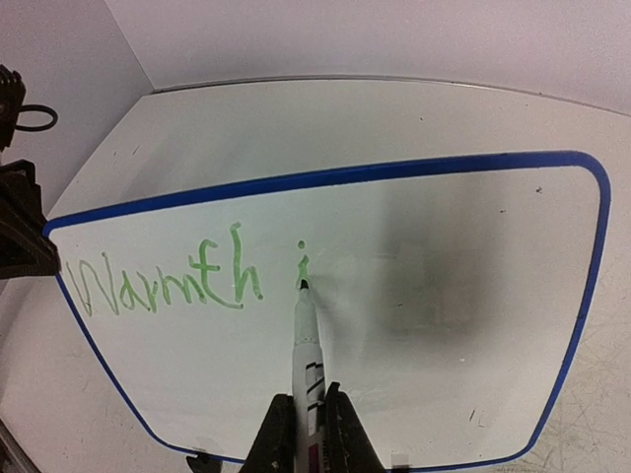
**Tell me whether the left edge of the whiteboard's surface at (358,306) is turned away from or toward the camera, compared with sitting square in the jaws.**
away

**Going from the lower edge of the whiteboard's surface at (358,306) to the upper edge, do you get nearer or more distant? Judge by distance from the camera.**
nearer

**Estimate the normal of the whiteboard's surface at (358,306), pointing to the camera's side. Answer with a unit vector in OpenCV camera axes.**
x=-0.16, y=0.41, z=-0.90

